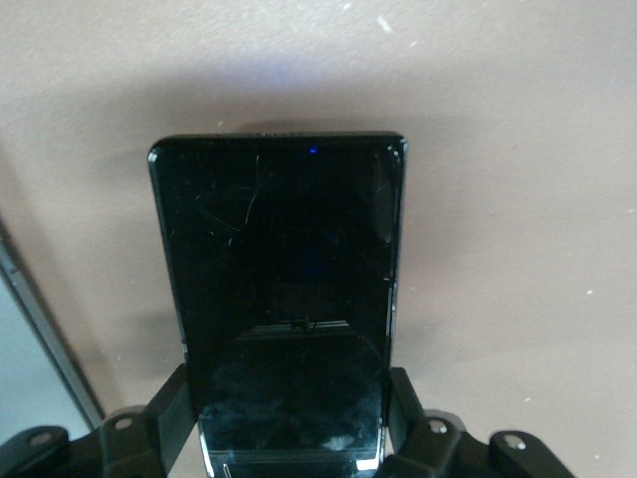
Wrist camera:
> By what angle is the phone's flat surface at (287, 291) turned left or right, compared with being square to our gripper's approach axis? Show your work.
Normal (right, down, forward): x=0.01, y=0.36, z=-0.93
Fingers: x=0.00, y=-0.11, z=0.99
Result: 0°
